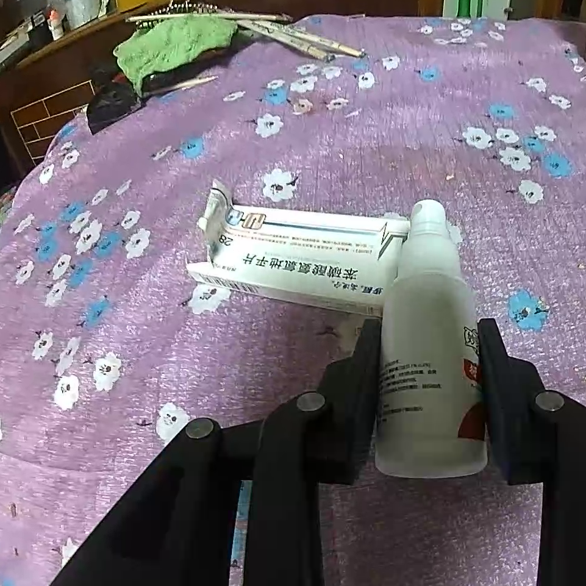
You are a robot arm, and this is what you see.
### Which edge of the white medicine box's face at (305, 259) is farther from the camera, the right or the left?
Left.

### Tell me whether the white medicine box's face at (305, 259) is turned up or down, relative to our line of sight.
Up.

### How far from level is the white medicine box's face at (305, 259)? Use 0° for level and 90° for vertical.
1°.

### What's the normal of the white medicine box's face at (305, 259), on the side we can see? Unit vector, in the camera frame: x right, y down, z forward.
(-0.19, -0.56, -0.81)

